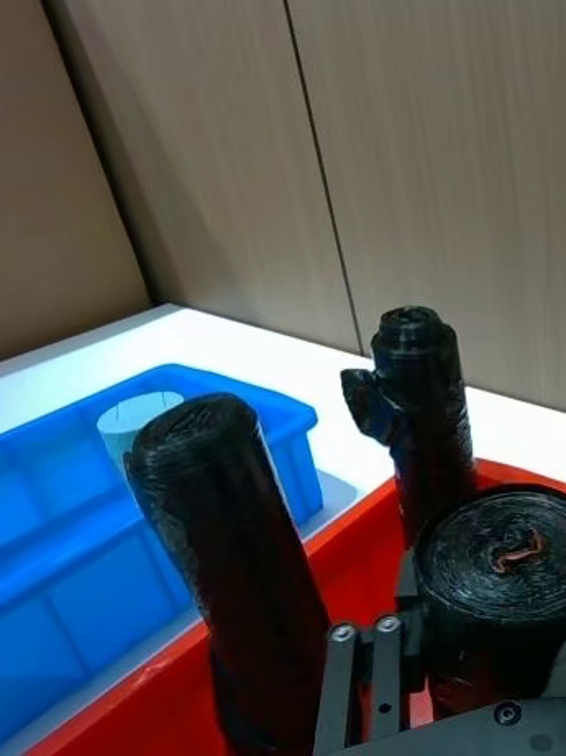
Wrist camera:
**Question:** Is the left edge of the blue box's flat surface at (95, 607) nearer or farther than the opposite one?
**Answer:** nearer

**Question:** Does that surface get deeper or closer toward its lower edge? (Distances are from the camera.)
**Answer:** deeper

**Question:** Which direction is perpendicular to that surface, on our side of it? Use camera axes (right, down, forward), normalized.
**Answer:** [0.63, 0.23, -0.74]

